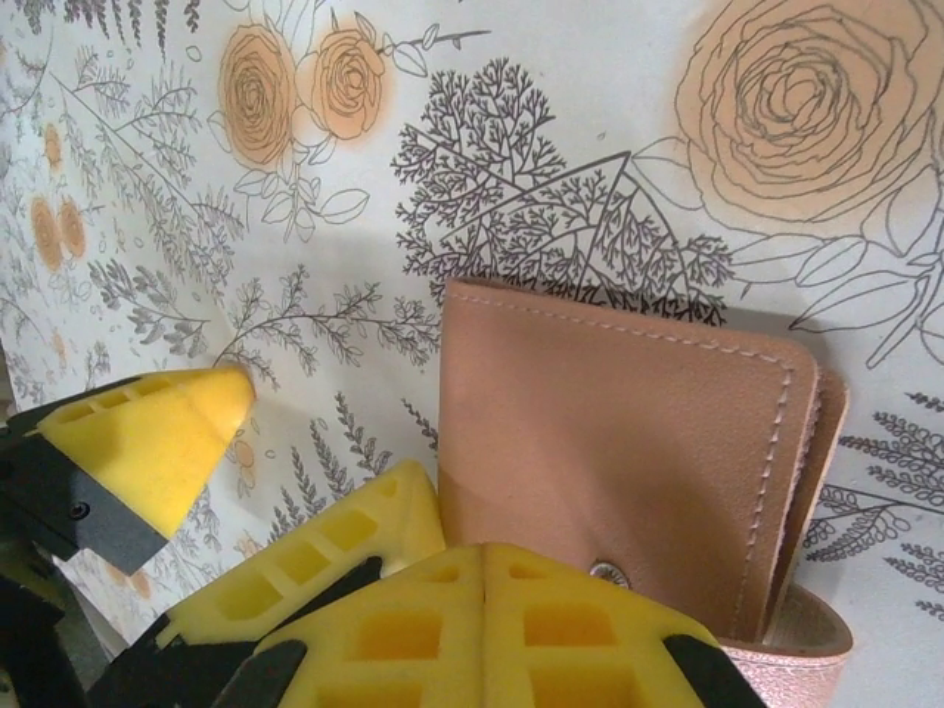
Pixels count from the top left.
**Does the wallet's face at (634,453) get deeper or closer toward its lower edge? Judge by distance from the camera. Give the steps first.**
Normal (right, down, forward): [-0.63, 0.19, -0.76]
Result: deeper

